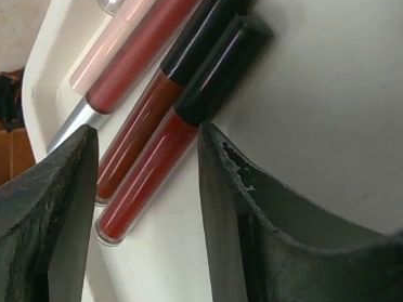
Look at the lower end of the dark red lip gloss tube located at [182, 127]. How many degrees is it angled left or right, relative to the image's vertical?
Left by 36°.

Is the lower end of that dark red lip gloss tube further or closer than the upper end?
Further.

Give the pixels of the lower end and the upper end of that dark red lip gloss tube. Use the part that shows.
[100, 241] and [260, 19]

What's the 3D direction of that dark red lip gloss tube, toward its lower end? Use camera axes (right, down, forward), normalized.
[-0.52, 0.66, 0.54]

